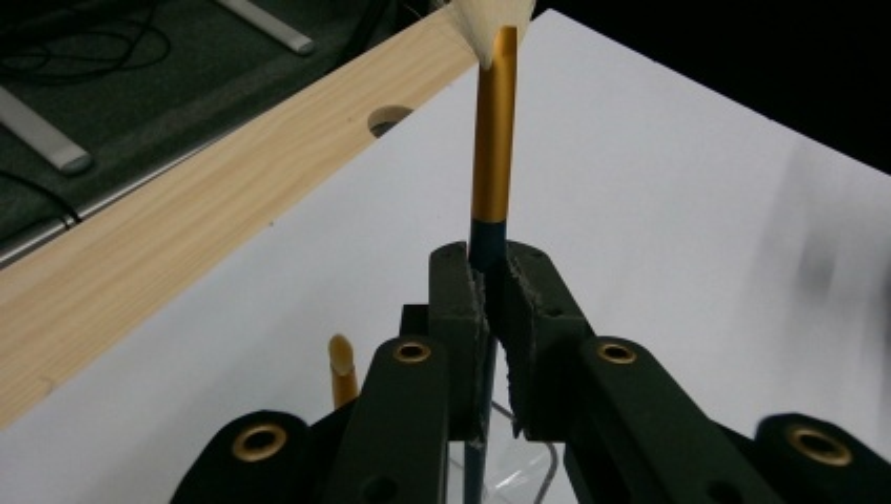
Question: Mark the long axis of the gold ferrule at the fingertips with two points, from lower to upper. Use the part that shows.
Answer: (489, 222) and (501, 27)

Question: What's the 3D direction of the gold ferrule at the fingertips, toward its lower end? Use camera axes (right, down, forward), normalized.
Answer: x=-0.03, y=0.96, z=0.29

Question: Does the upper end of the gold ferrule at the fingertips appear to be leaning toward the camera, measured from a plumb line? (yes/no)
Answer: No.

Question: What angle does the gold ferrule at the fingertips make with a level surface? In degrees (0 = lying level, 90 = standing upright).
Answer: 51°.

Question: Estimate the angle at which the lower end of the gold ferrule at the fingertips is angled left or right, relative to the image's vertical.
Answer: 4° left.

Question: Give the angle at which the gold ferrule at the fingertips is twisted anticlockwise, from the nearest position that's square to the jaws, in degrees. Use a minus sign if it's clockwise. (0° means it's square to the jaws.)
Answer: -2

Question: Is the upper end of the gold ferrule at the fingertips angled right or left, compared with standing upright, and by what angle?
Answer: 18° left.

